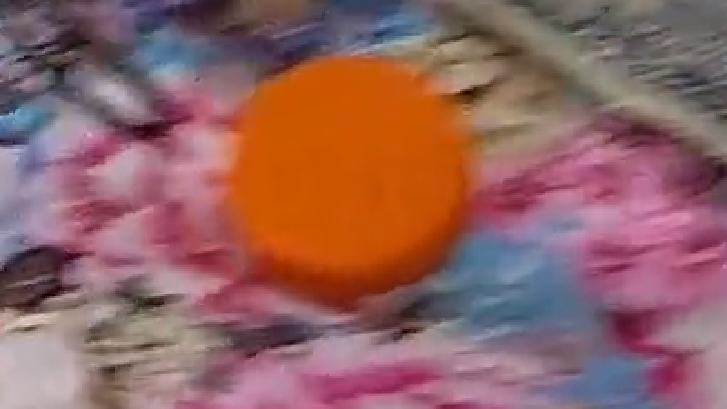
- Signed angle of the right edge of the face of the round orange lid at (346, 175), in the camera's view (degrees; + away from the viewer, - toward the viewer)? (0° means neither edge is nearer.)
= -5
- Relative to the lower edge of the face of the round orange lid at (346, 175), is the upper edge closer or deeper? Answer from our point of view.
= Deeper.
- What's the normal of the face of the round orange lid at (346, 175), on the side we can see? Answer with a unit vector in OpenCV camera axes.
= x=-0.07, y=-0.36, z=-0.93
